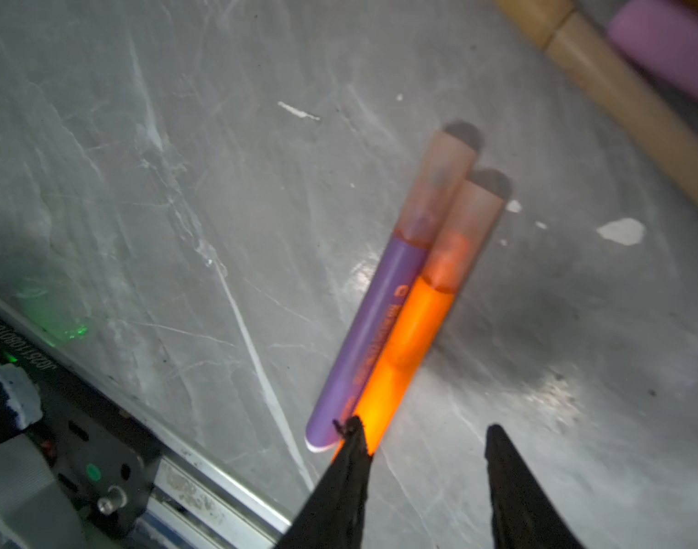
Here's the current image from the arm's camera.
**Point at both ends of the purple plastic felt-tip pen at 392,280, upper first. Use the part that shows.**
464,122 and 314,452

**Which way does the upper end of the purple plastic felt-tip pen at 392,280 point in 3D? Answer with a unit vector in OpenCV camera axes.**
[0.36, -0.85, -0.38]

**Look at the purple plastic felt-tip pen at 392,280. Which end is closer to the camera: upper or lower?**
The upper end.

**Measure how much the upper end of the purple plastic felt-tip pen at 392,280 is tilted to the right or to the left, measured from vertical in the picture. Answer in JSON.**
{"direction": "right", "degrees": 24}

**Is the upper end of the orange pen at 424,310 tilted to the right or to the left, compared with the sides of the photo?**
Right.

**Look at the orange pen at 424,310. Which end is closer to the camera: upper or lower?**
The upper end.

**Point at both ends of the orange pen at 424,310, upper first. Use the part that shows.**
484,188 and 358,445

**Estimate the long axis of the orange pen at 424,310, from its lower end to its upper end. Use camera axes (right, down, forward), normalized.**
[0.36, -0.86, -0.37]

